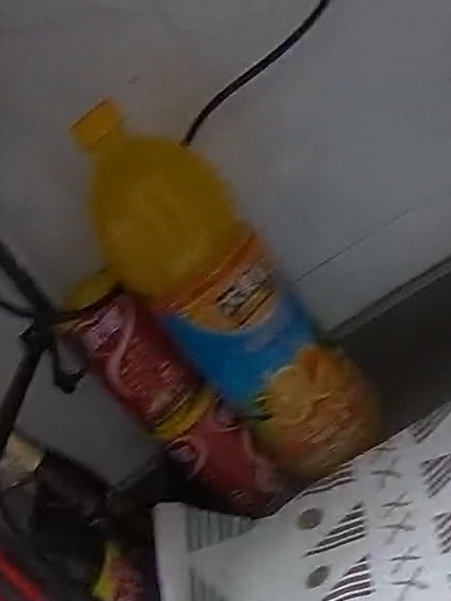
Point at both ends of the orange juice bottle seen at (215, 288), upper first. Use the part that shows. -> (90, 110) and (354, 460)
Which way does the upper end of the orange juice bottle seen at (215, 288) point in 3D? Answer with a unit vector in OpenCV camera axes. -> x=-0.61, y=-0.75, z=-0.23
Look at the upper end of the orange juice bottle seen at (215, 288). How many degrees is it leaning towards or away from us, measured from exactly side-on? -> Towards us by 13°.
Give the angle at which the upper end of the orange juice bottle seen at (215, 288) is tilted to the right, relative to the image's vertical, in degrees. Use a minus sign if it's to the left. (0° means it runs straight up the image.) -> -37
